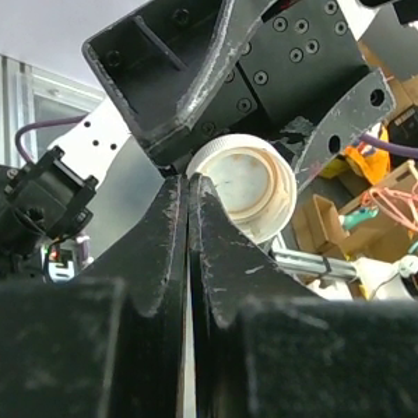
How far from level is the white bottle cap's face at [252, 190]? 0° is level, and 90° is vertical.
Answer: 60 deg
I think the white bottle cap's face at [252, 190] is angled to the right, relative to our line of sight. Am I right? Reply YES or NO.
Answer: YES
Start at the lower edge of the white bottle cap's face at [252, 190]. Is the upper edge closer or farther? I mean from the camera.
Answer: Closer
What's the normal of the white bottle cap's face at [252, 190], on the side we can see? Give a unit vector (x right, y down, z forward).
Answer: [0.15, 0.24, -0.96]
